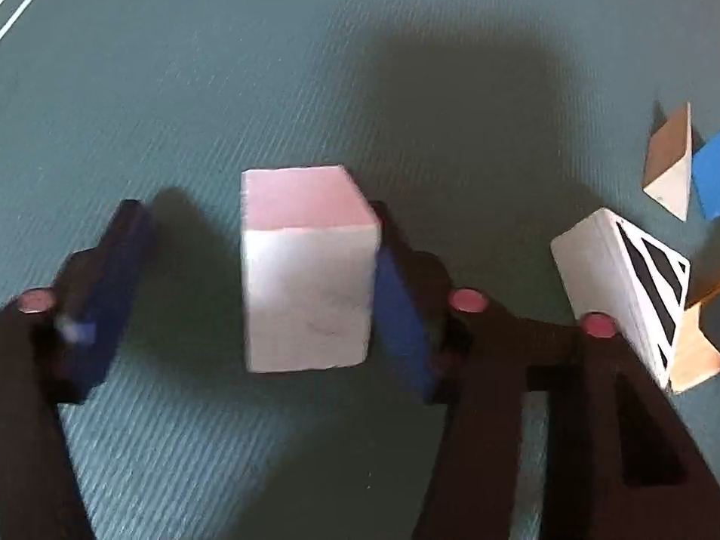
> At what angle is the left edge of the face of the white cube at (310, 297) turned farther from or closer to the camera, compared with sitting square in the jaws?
Closer by 3°.
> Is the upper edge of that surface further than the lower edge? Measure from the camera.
Nope.
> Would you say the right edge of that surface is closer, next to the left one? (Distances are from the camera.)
Nope.
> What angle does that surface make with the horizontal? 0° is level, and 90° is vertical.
46°.
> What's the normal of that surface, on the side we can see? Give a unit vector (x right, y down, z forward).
x=0.27, y=0.53, z=-0.81
